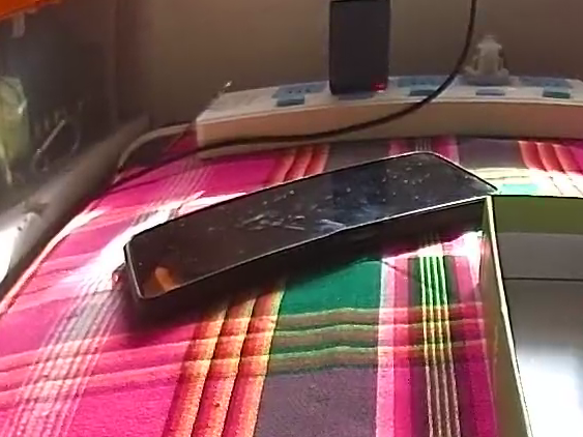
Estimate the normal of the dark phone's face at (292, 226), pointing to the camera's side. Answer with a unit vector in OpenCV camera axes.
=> [-0.13, -0.91, -0.40]
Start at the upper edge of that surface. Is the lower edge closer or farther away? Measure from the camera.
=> closer
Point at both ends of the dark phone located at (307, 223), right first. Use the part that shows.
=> (492, 179) and (129, 287)
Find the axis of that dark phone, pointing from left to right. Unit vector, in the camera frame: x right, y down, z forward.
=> [0.94, -0.24, 0.26]
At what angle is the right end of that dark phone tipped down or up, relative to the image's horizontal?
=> 17 deg up
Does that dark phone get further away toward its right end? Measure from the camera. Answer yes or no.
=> yes
